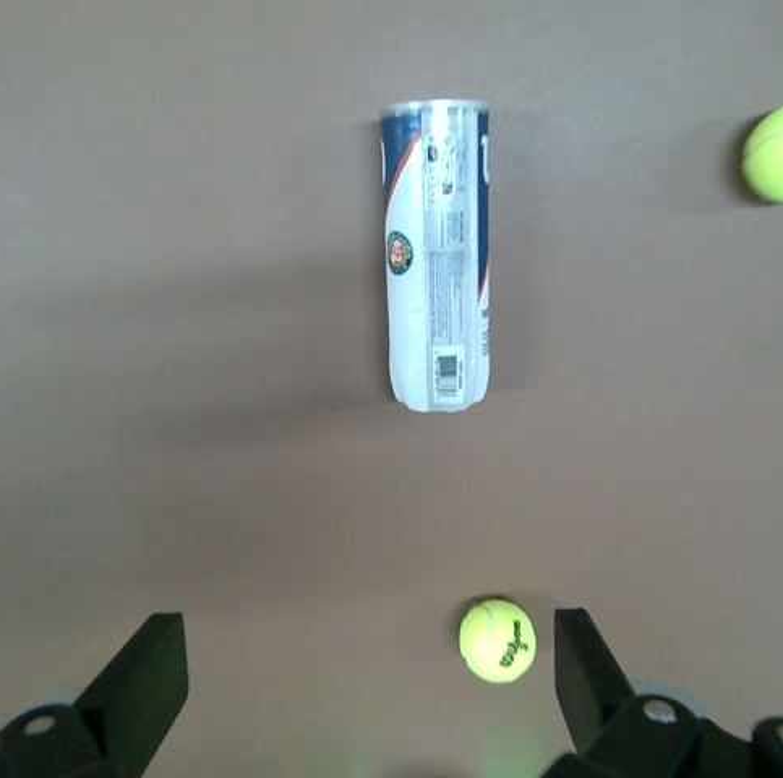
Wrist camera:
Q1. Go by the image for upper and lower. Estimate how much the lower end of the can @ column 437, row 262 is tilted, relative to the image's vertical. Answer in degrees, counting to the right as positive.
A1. 1

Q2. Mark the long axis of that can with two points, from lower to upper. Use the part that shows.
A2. column 439, row 411 and column 435, row 99

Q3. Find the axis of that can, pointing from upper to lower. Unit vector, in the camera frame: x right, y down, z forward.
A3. [0.04, 0.95, 0.32]

